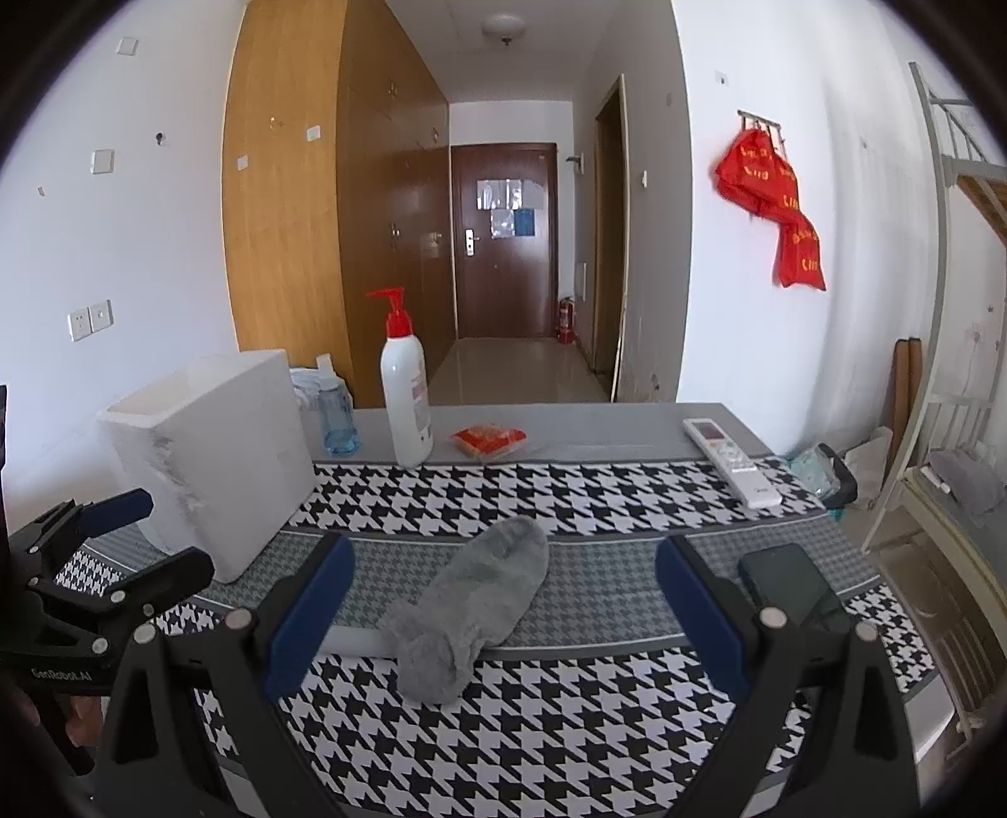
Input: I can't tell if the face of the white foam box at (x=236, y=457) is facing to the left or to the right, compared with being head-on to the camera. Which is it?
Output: right
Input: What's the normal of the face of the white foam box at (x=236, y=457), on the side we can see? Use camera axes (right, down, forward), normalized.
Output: [0.99, 0.06, -0.16]
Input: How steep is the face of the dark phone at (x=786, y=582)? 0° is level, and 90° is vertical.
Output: 1 degree
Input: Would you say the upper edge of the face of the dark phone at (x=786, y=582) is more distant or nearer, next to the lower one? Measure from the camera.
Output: more distant
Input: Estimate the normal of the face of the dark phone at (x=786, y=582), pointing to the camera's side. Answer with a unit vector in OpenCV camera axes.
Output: [-0.02, -0.90, -0.43]
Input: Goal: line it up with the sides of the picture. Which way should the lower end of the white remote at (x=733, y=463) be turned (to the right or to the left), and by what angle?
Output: turn it left by 39 degrees
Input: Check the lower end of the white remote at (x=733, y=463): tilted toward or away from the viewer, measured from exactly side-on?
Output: toward
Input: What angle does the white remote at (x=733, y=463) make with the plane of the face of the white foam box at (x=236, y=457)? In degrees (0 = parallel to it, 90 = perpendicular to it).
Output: 9 degrees
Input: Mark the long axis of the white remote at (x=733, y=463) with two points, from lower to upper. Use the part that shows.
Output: (x=773, y=515) and (x=690, y=413)
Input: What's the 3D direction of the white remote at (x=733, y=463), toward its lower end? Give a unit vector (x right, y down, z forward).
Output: [-0.01, 0.42, -0.91]
